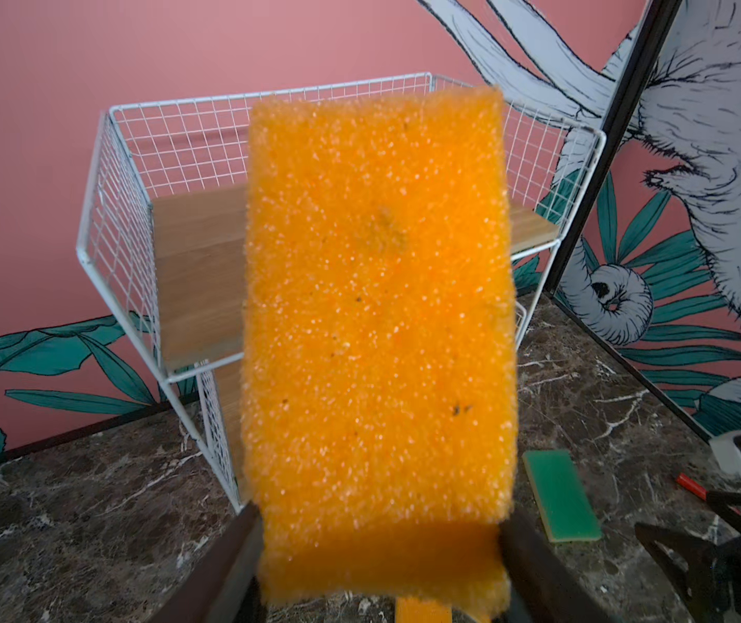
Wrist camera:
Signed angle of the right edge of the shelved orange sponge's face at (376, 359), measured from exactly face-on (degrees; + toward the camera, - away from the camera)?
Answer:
1
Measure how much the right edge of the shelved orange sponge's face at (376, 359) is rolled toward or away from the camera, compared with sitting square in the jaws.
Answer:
Toward by 2 degrees
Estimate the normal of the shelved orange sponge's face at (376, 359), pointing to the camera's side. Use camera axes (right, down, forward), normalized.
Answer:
[-0.04, -0.06, -1.00]
